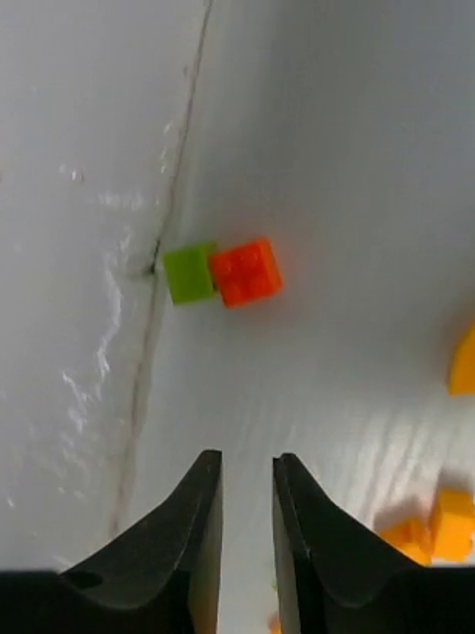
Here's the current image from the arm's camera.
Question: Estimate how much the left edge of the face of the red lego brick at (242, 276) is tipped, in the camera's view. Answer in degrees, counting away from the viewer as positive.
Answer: 9

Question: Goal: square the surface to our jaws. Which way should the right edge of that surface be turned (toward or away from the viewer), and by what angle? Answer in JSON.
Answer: {"turn": "away", "degrees": 8}

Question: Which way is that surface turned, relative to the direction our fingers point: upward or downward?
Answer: up

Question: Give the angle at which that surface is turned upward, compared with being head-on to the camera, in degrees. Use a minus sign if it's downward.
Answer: -7

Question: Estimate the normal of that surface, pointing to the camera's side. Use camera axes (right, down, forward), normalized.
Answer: [-0.16, 0.19, -0.97]

